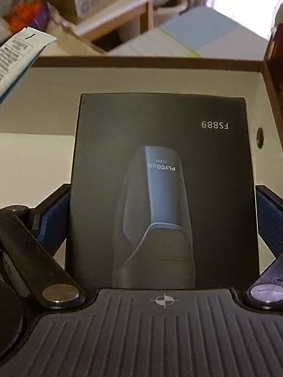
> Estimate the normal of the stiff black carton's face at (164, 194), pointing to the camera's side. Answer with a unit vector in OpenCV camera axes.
x=-0.02, y=-0.26, z=-0.96
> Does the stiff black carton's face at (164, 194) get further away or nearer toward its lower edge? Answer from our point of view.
nearer
